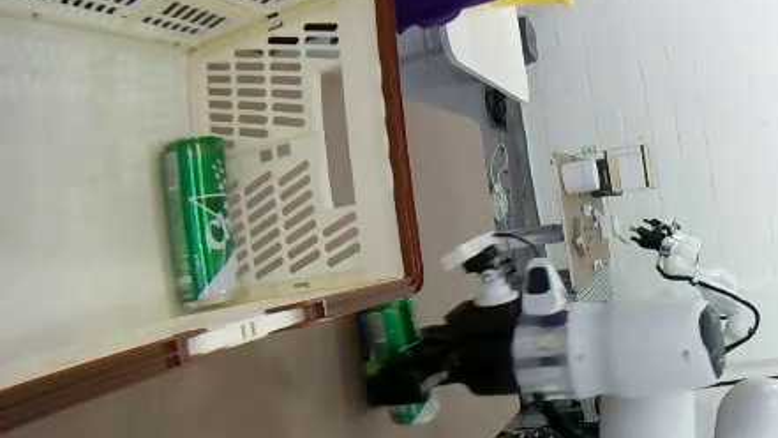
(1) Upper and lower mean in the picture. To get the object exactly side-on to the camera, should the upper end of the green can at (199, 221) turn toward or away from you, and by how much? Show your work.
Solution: Ends: upper (191, 138); lower (211, 304)
Axis, lower to upper (right, down, forward): [-0.14, -0.99, 0.06]
Result: turn it toward me by 6°
